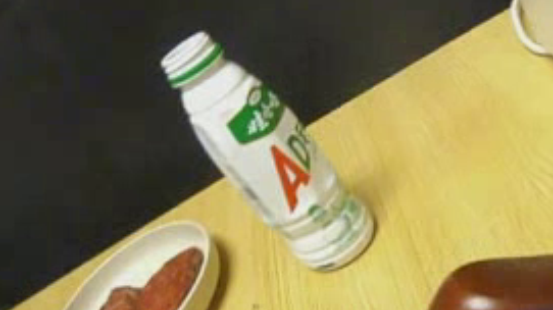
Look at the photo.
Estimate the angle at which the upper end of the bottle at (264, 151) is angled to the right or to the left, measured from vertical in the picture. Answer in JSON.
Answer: {"direction": "left", "degrees": 39}
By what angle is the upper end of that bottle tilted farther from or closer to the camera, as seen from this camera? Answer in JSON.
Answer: {"direction": "closer", "degrees": 15}
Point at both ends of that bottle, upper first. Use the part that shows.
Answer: (180, 42) and (353, 258)
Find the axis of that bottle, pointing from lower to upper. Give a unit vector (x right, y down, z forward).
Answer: [-0.56, -0.79, -0.26]
